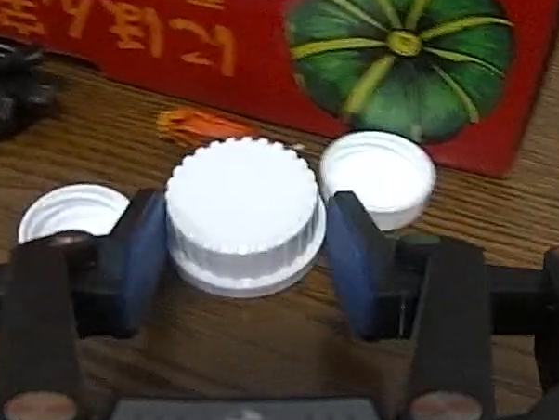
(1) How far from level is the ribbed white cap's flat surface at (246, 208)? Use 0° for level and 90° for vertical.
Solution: 3 degrees
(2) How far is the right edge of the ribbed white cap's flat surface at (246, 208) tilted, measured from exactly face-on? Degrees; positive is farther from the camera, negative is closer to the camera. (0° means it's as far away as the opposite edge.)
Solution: 3
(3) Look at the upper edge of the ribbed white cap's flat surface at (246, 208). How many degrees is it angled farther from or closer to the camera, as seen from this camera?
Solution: farther by 42 degrees
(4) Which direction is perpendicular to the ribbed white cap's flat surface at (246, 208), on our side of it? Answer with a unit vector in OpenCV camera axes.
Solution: [0.07, -0.67, -0.74]
